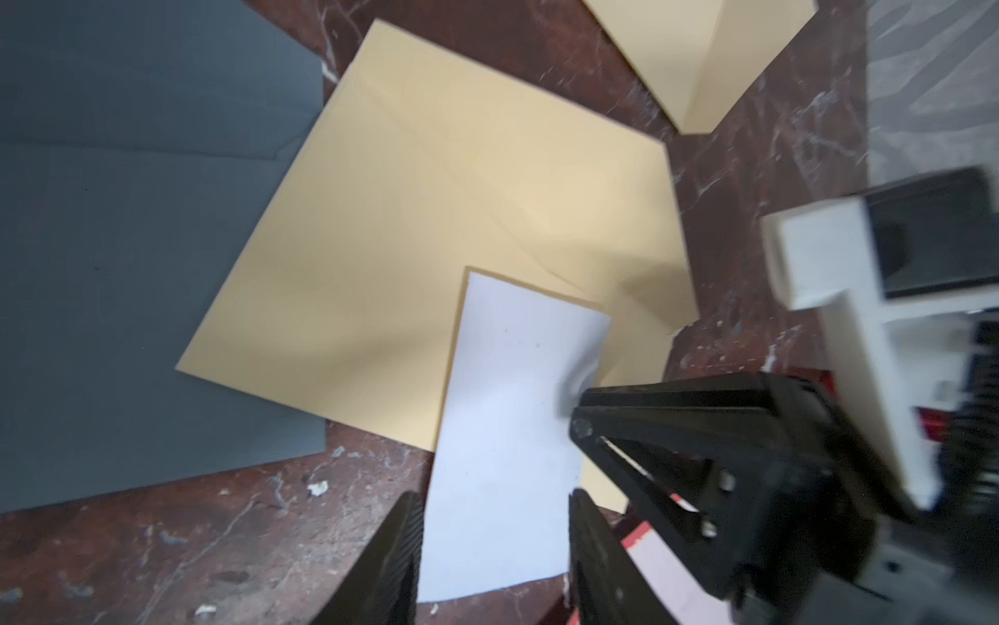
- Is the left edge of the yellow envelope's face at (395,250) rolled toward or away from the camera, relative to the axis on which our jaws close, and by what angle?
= Toward the camera by 31°.
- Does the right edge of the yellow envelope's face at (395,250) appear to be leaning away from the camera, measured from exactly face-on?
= Yes.
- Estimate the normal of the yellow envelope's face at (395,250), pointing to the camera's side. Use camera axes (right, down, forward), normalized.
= x=0.52, y=0.04, z=-0.86
